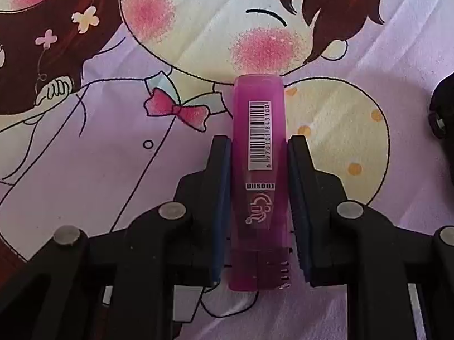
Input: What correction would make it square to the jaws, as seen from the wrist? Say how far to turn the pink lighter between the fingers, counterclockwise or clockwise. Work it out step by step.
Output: Ends: upper (258, 74); lower (261, 291)
Axis, lower to upper (right, down, forward): [0.02, -0.99, 0.13]
Fingers: [0.06, -0.56, 0.83]
Result: Turn it clockwise by 1 degree
